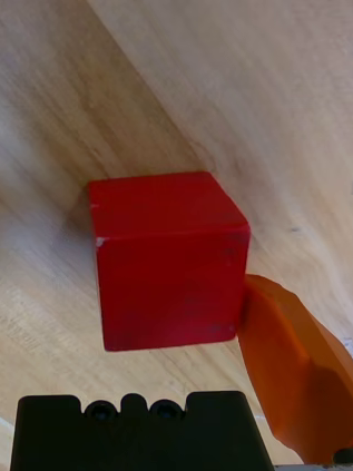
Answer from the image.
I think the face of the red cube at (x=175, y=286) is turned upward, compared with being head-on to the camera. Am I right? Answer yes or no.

No.

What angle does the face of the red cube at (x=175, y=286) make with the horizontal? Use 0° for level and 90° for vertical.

3°.

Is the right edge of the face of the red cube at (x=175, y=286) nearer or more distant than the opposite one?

More distant.

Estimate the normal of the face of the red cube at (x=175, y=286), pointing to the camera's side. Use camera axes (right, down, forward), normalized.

(0.24, 0.44, -0.86)

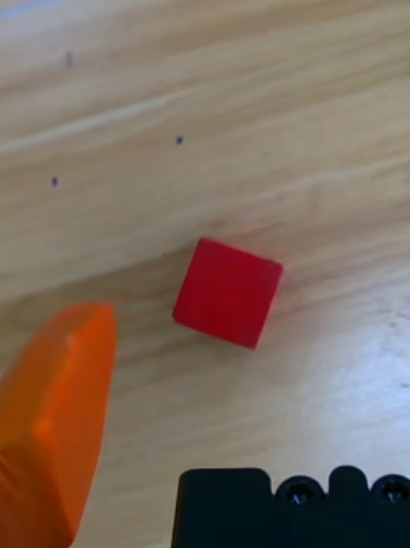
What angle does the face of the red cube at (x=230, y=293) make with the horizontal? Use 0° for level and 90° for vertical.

10°.

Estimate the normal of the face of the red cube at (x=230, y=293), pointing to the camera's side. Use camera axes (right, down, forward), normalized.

(-0.15, 0.16, -0.98)

